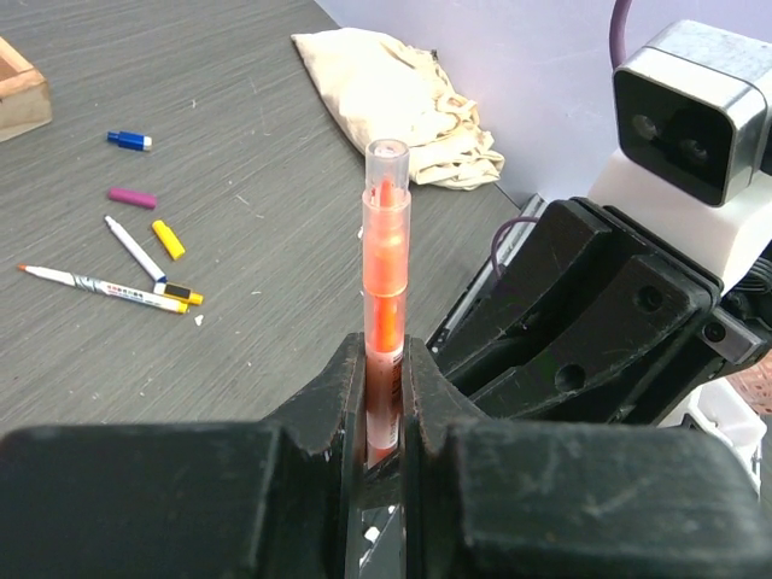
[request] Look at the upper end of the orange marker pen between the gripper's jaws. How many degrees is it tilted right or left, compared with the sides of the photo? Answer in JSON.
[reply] {"direction": "right", "degrees": 2}
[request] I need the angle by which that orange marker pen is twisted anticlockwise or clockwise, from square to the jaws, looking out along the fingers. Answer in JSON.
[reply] {"direction": "clockwise", "degrees": 1}
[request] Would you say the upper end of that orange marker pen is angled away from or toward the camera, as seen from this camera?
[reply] Toward
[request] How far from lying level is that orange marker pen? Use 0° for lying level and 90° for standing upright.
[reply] 53°
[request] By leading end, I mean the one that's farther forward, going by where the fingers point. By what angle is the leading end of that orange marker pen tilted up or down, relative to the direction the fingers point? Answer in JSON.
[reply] {"direction": "up", "degrees": 75}
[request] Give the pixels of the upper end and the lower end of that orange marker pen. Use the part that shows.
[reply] 389,140 and 379,456
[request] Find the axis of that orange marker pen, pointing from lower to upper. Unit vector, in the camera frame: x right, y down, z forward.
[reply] (0.03, -0.82, -0.57)
